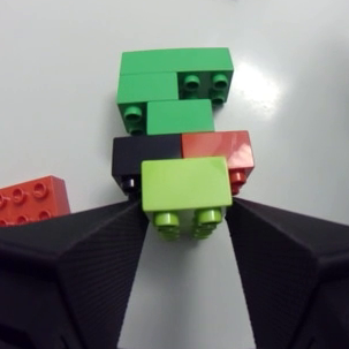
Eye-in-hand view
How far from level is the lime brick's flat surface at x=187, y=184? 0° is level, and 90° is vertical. 9°
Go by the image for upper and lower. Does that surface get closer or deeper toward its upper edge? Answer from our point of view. deeper
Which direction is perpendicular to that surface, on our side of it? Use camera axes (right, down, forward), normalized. x=-0.03, y=-0.30, z=-0.95
